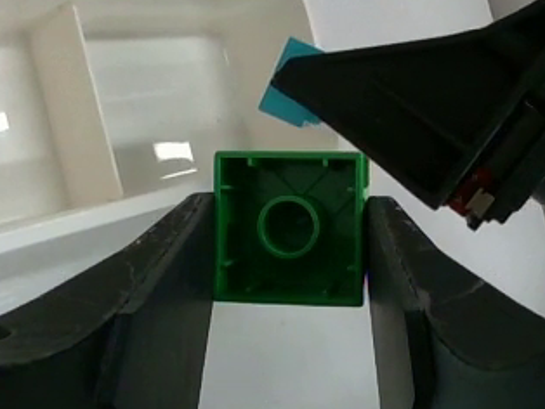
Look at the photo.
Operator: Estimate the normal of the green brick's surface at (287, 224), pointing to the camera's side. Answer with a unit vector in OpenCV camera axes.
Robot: (-0.22, -0.04, -0.98)
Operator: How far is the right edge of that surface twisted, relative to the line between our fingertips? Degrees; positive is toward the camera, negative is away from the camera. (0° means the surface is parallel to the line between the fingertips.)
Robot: 8
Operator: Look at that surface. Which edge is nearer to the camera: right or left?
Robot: right
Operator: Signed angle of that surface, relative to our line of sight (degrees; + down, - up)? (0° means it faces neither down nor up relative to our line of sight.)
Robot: -1
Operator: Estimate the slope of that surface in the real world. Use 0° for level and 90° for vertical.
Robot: 59°
